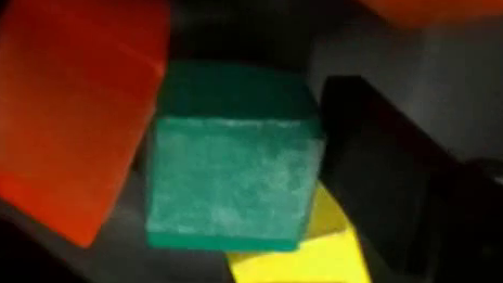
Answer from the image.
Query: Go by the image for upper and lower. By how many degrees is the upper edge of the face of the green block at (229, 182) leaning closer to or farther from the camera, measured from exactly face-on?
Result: Closer to the camera by 29 deg.
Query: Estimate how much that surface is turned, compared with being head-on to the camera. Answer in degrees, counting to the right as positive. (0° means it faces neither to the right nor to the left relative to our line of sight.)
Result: 15
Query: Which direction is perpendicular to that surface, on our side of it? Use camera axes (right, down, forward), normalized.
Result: (0.25, 0.42, -0.87)
